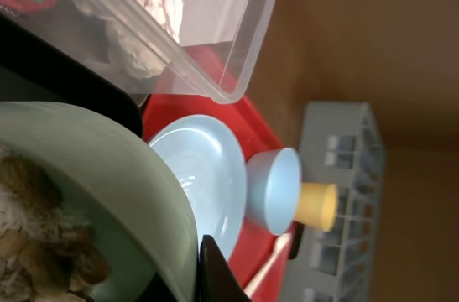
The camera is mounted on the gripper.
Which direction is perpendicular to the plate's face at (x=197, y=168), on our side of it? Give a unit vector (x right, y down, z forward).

x=0.83, y=0.08, z=-0.55

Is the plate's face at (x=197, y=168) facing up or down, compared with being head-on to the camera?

Down

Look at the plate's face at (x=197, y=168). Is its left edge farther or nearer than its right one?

Nearer

